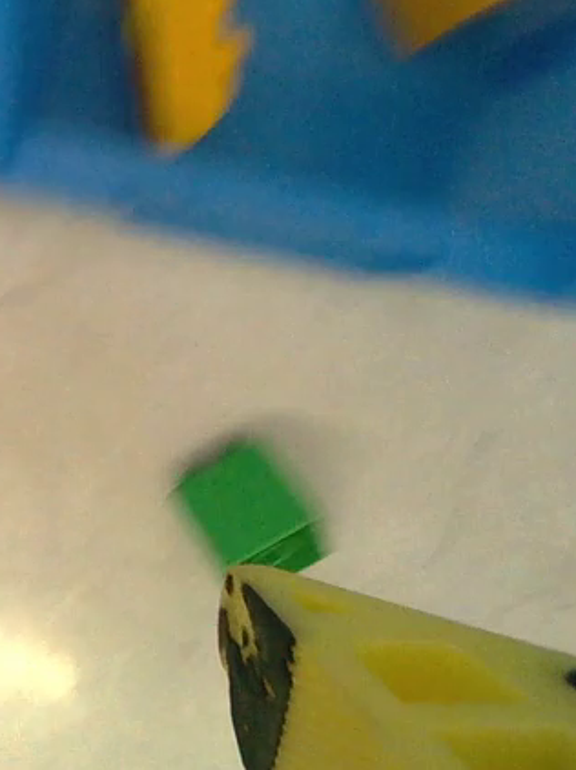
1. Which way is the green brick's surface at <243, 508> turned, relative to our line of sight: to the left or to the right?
Left.
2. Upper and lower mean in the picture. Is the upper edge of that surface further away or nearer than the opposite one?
Further away.
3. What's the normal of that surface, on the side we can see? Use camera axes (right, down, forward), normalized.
(-0.14, -0.52, -0.84)
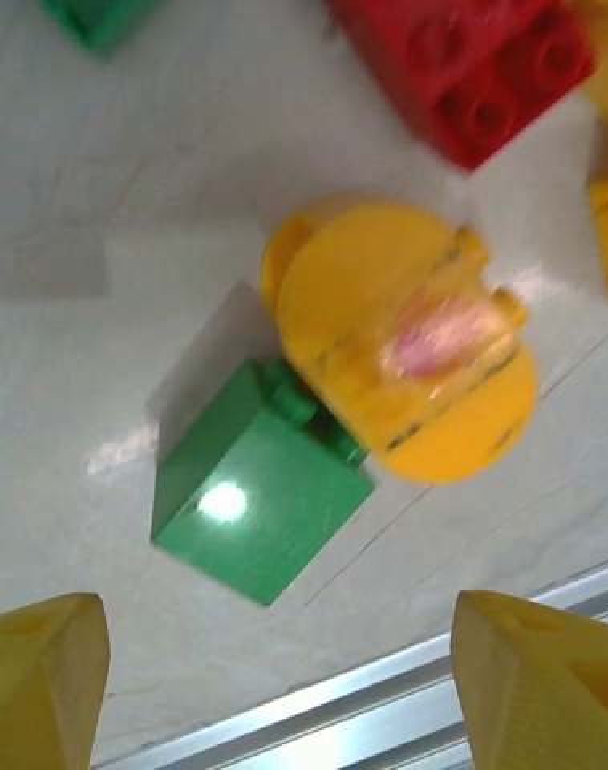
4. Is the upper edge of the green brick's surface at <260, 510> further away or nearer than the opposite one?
Nearer.
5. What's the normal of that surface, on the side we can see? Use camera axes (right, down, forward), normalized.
(0.24, 0.36, -0.90)
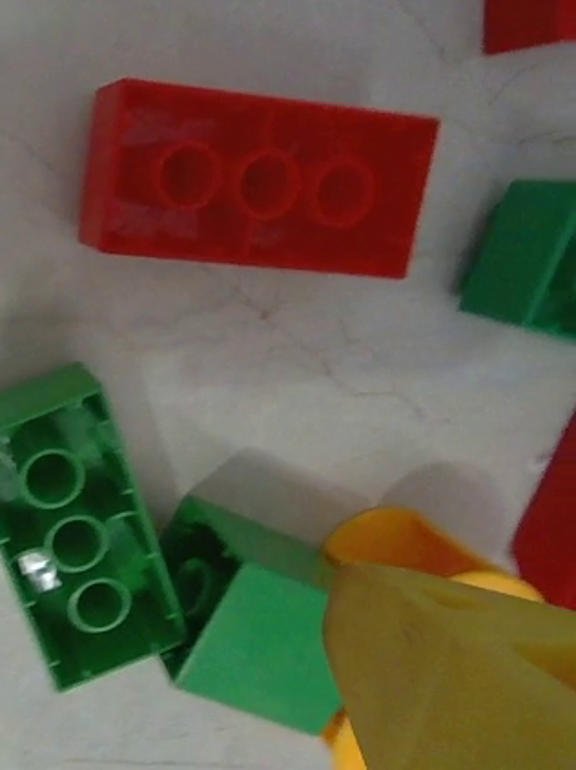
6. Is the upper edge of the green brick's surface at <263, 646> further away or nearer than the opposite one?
Nearer.
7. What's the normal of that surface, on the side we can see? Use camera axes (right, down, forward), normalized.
(0.44, 0.31, -0.84)
